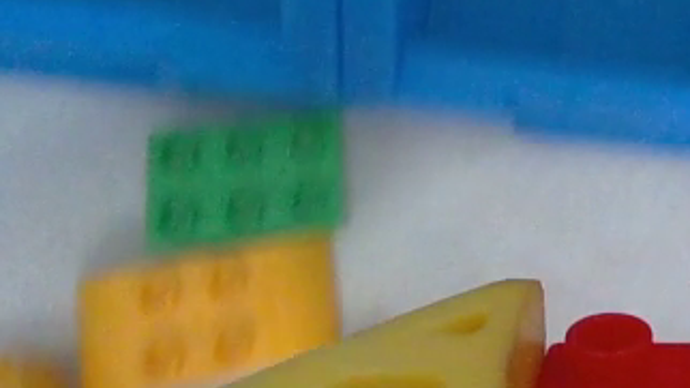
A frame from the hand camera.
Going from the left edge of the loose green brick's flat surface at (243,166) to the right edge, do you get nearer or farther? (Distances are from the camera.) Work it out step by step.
Normal (right, down, forward): x=-0.10, y=0.02, z=-0.99
Result: nearer
